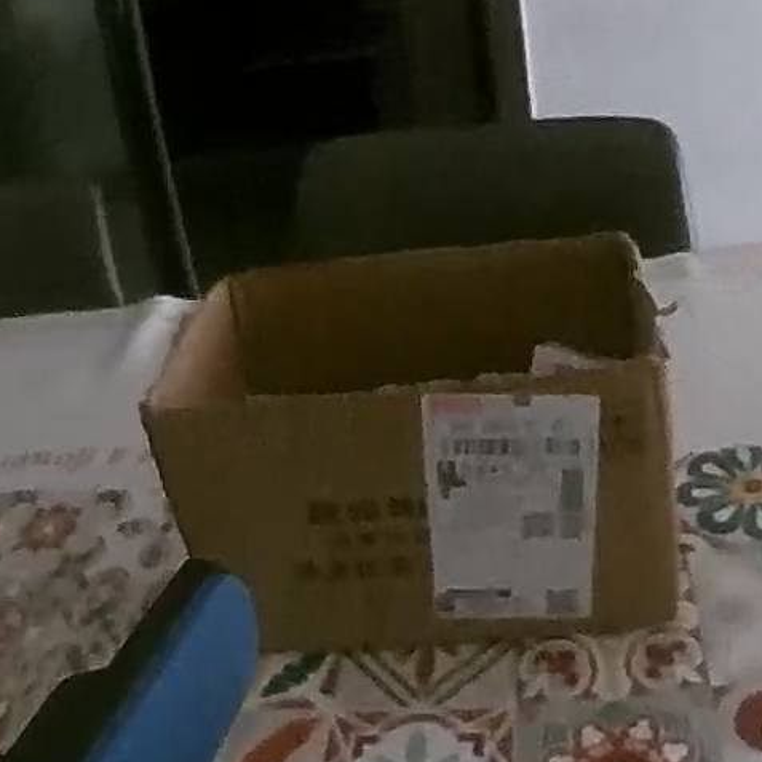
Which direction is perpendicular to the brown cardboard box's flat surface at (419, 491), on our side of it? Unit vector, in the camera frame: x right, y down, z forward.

(-0.13, 0.51, -0.85)

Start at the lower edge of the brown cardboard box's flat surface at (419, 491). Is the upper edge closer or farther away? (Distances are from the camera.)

closer

